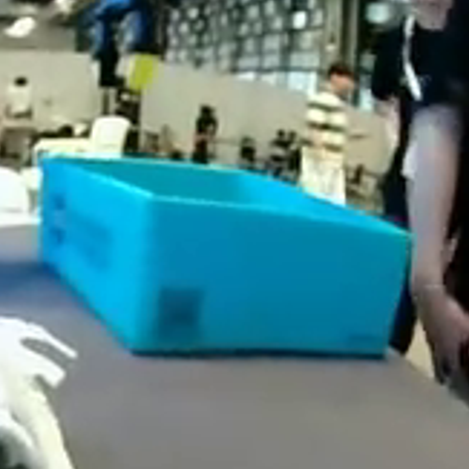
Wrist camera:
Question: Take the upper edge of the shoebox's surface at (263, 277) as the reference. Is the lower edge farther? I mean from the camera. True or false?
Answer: true

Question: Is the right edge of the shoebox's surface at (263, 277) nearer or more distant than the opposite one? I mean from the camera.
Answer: more distant

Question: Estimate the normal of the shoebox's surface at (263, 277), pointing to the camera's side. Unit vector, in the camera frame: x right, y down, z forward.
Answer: [0.49, 0.24, -0.84]

